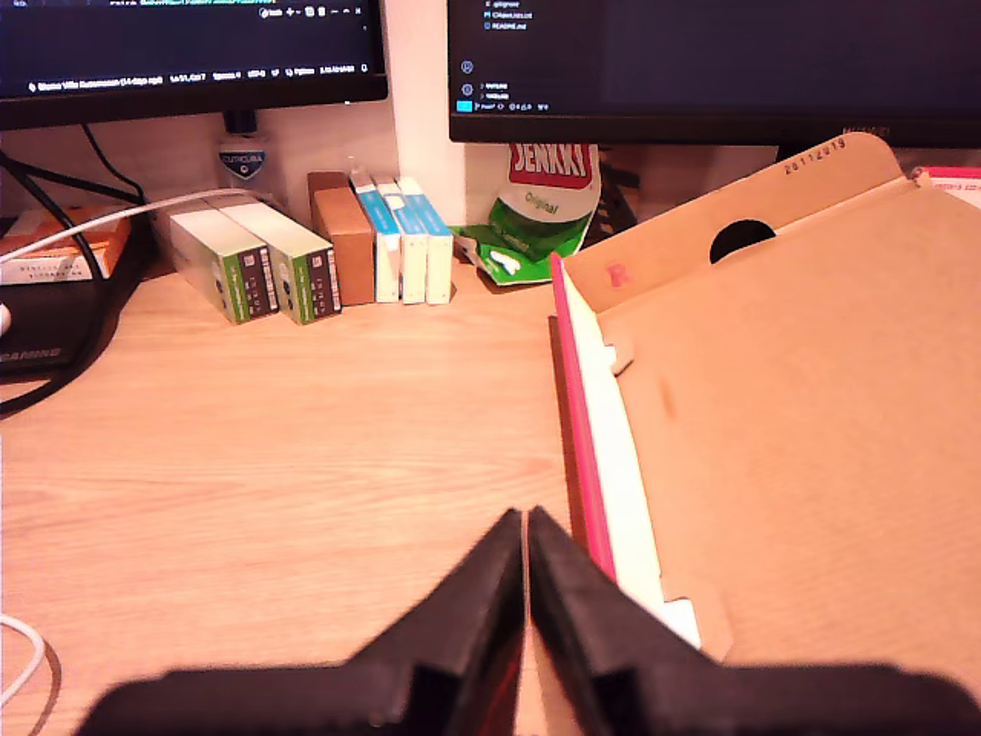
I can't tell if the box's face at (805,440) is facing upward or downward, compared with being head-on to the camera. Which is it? Up.
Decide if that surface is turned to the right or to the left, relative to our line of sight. Left.
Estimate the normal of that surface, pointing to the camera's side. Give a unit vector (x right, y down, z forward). [-0.45, -0.78, -0.45]
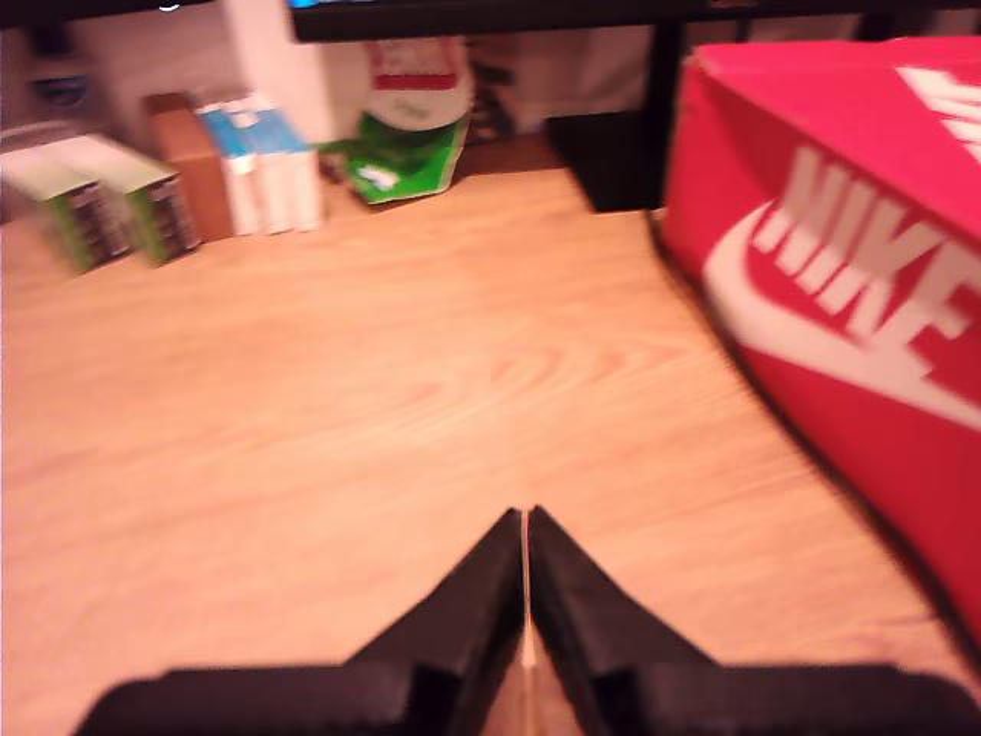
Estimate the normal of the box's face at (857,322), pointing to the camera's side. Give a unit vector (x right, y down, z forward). [-0.99, 0.02, -0.17]
